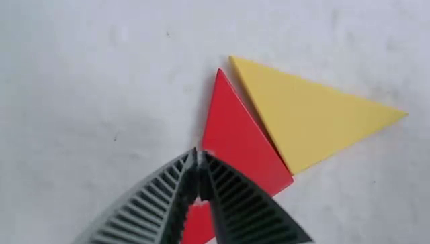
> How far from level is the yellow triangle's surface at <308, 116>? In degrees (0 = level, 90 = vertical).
2 deg
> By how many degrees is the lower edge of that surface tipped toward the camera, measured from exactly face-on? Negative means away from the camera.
5
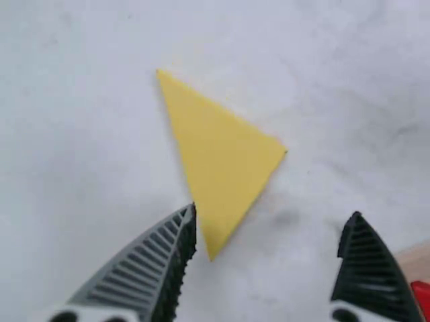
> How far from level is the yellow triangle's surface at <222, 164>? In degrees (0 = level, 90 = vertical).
1 deg
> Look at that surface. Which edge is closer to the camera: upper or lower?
upper
